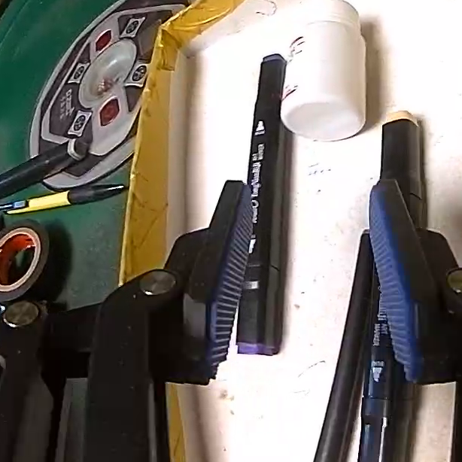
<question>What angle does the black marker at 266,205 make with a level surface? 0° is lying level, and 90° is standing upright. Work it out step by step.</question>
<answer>Ends: upper 271,54; lower 264,354
Axis, lower to upper (right, down, forward): x=0.06, y=-0.95, z=0.30
Up: x=-0.55, y=-0.32, z=-0.77
Result: 2°.</answer>
